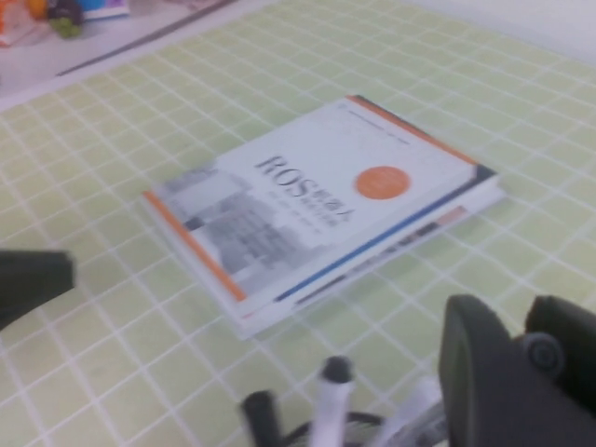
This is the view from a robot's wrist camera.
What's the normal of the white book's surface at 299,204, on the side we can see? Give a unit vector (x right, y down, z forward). (-0.09, -0.74, -0.67)
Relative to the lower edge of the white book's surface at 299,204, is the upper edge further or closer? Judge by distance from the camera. further
